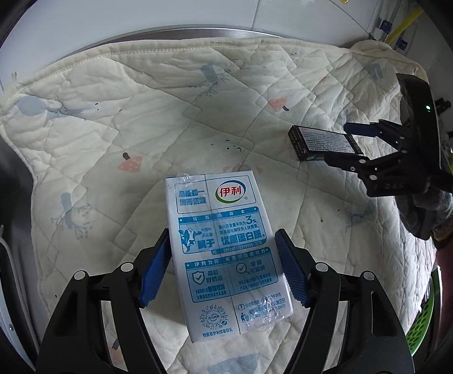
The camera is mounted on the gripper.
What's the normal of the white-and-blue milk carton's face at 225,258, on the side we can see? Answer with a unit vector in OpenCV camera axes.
(0.17, -0.49, -0.86)
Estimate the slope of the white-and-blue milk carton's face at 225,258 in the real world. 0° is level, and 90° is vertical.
0 deg
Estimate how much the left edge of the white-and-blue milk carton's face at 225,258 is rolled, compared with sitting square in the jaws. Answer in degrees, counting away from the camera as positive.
-8
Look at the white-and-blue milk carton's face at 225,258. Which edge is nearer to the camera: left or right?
left
